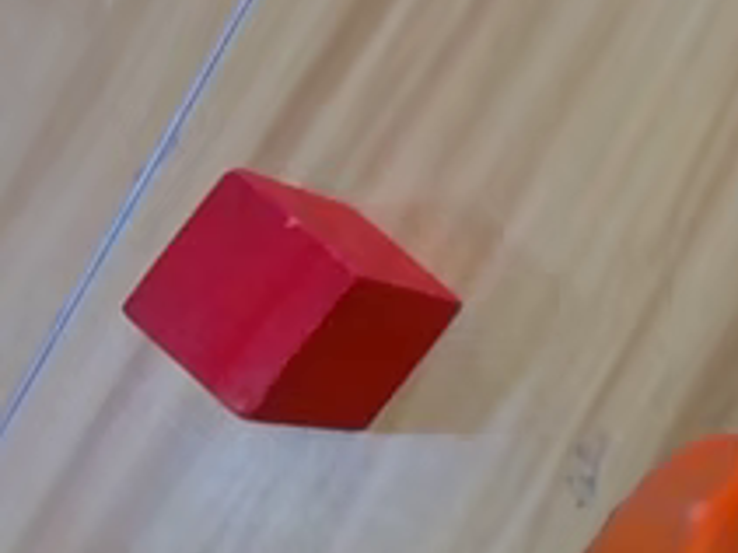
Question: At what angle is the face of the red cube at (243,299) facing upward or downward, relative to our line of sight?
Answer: Upward by 8°.

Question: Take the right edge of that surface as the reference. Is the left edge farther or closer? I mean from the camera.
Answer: Farther.

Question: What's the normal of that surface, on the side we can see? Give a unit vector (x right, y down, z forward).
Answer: [-0.55, -0.12, -0.83]

